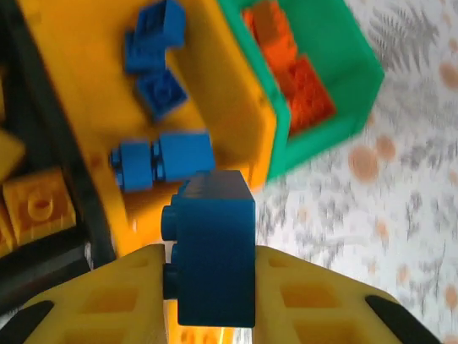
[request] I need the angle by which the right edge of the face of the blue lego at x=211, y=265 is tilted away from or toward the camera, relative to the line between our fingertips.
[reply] Toward the camera by 2°
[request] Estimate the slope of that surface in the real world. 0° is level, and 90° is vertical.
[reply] 28°
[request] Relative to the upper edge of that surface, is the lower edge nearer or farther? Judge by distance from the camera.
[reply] Farther
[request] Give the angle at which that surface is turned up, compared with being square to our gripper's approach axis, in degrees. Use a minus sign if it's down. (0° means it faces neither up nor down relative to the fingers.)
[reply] 26
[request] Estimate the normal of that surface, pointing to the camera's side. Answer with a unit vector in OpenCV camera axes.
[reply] (0.03, 0.10, -0.99)
